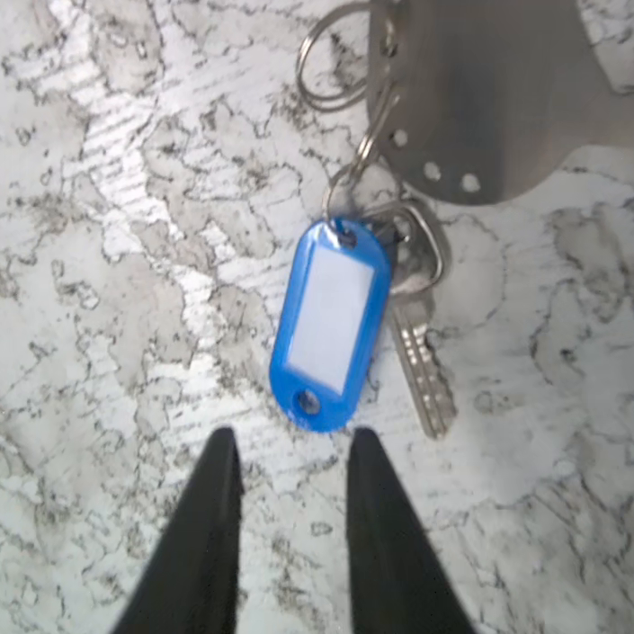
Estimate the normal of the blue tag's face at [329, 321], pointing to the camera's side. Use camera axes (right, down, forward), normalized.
x=-0.21, y=0.40, z=-0.89
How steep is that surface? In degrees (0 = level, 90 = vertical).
4 degrees.
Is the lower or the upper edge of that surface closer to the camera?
The upper edge.
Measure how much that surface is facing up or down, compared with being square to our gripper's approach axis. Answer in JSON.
{"direction": "up", "degrees": 19}
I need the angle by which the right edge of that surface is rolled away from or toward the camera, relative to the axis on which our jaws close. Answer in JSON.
{"direction": "toward", "degrees": 14}
